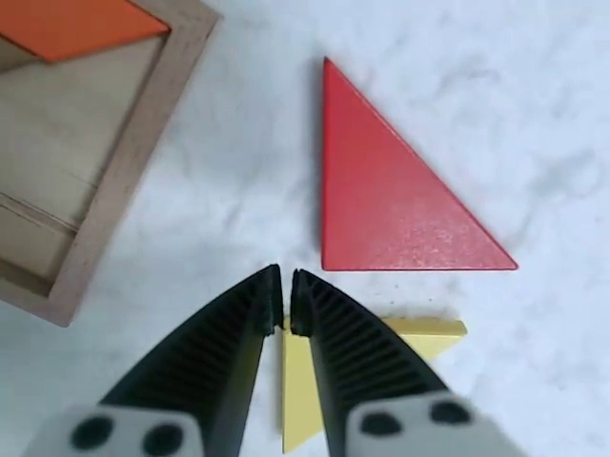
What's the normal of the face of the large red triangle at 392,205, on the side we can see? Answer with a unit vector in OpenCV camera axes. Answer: (-0.01, 0.38, -0.93)
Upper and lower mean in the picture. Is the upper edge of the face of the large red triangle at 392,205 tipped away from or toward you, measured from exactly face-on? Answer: toward
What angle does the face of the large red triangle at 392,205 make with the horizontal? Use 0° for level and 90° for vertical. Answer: 1°
